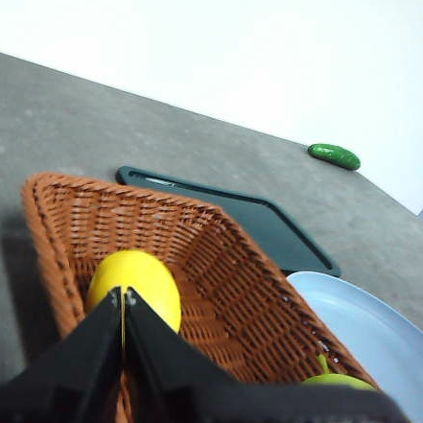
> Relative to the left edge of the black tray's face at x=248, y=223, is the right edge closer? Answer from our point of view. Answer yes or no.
No.
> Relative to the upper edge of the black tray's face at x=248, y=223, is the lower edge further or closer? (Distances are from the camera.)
Closer.
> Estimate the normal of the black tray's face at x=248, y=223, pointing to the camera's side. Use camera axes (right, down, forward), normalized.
(0.49, -0.78, -0.39)
